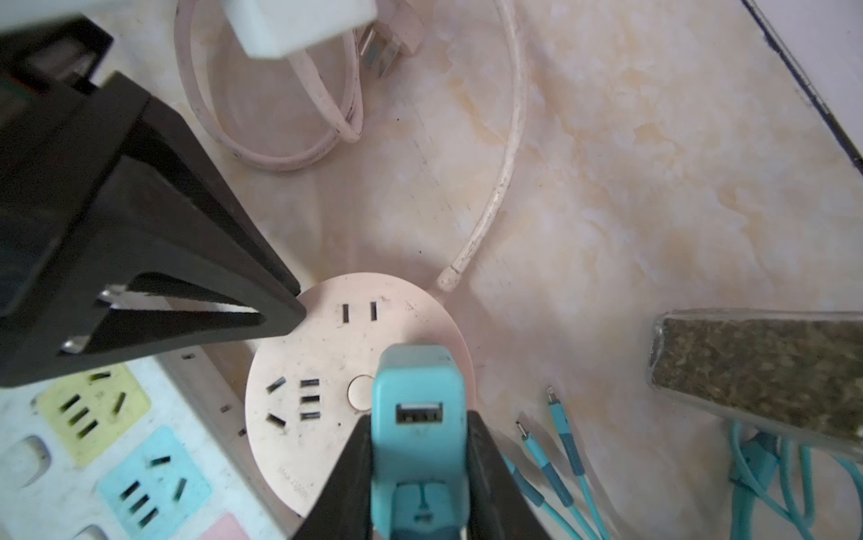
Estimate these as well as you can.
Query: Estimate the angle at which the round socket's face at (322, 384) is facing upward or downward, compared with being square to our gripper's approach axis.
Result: up by 36°
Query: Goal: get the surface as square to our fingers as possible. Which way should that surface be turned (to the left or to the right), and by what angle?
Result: turn it left by 4°
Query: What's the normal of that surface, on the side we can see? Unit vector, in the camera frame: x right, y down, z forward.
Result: [0.10, -0.12, -0.99]
